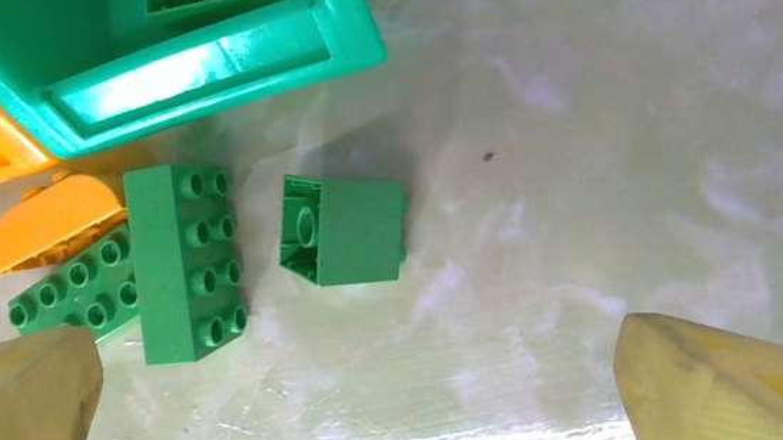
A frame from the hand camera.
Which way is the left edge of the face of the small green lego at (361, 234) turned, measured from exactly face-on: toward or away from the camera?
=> Toward
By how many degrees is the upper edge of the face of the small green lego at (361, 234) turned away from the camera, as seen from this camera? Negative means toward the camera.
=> -5
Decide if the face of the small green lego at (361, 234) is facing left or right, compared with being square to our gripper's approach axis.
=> Right
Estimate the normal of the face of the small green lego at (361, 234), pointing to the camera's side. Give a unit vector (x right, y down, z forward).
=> x=0.52, y=0.05, z=-0.85
